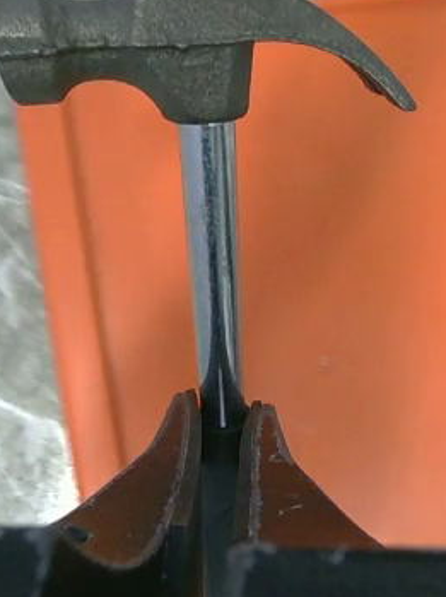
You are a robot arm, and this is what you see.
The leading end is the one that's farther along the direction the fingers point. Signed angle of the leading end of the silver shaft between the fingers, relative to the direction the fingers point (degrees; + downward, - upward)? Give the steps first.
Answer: Ends: upper 204,123; lower 224,424
Axis, lower to upper (right, down, forward): (-0.06, -0.91, -0.41)
Fingers: (0.05, -0.73, 0.68)
Result: -67
